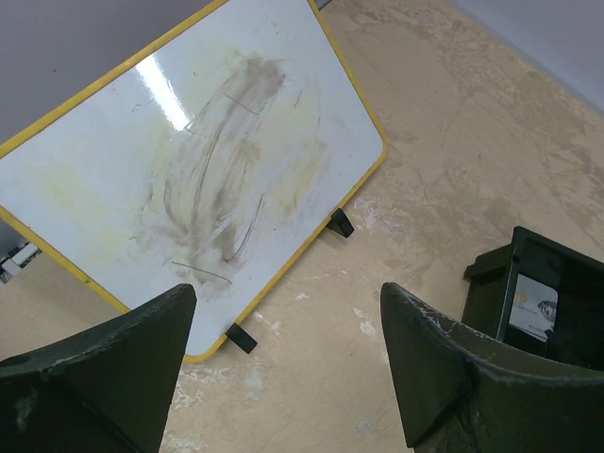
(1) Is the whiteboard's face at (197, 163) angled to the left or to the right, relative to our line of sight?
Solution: right
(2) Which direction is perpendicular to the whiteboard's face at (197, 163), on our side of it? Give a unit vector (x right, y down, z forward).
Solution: x=0.56, y=0.11, z=-0.82
